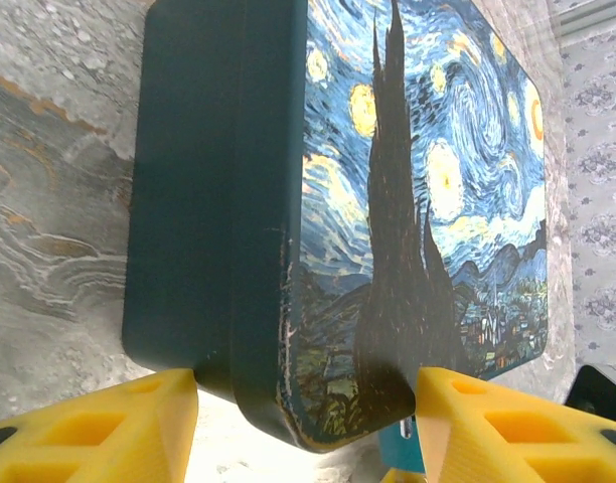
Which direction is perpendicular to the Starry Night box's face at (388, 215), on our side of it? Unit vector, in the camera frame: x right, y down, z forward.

x=0.73, y=-0.02, z=-0.69

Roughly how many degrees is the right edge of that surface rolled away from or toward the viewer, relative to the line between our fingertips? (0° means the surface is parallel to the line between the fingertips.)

Away by 46°.

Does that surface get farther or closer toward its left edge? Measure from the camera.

Closer.

